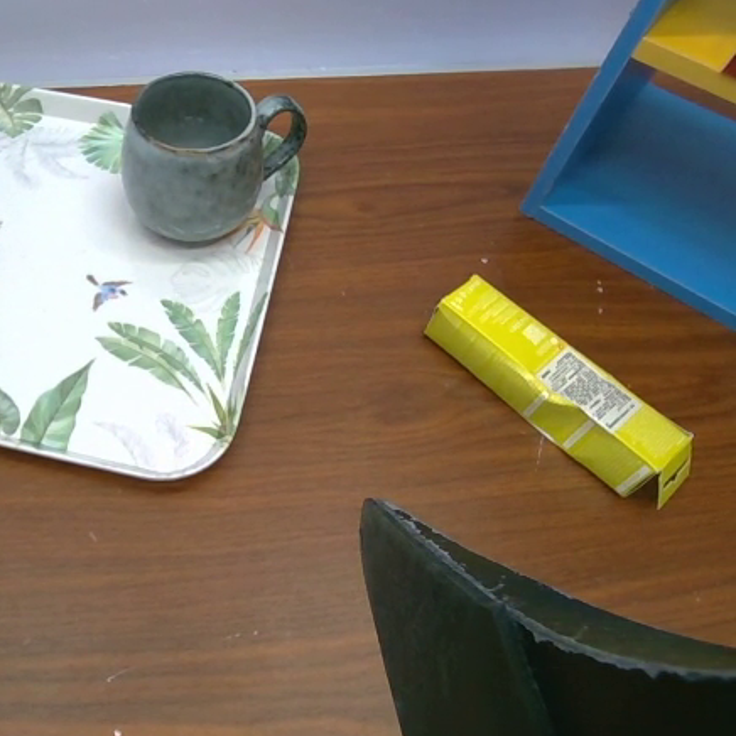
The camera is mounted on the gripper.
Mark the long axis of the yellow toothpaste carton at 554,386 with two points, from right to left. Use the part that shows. 682,487 and 443,299
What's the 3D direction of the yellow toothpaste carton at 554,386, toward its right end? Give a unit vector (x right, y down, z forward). [0.72, 0.65, -0.24]
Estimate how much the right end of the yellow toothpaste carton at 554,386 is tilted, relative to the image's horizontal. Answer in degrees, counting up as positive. -38
